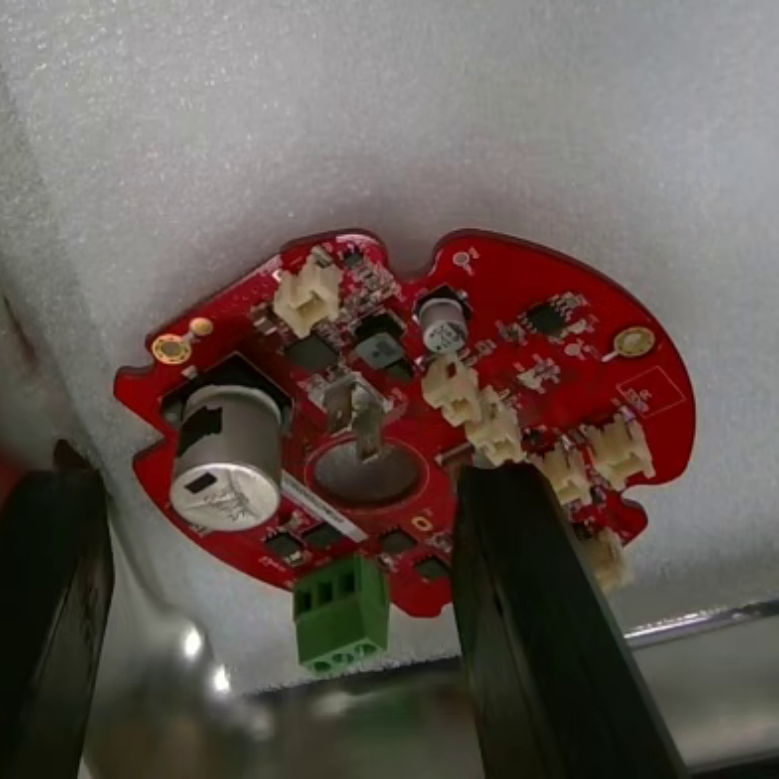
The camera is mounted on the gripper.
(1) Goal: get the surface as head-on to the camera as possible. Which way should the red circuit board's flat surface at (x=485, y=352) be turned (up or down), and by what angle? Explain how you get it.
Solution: Normal (right, down, forward): (0.08, 0.74, -0.67)
Result: turn it 46° up
